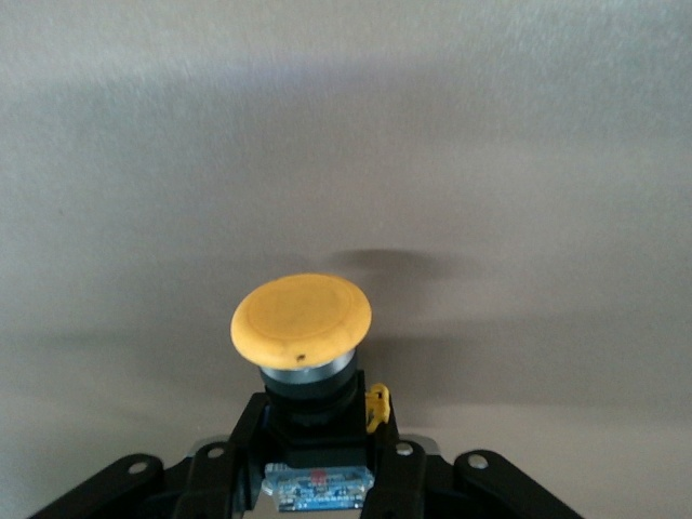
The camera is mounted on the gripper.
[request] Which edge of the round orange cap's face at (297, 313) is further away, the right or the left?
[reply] Left.
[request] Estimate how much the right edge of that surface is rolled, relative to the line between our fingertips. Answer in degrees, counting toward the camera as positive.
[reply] 6
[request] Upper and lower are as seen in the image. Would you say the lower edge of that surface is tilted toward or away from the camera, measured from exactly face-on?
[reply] Toward.
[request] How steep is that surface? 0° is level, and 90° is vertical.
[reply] 78 degrees.
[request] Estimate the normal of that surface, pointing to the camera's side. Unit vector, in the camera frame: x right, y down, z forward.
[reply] [-0.11, -0.81, -0.58]
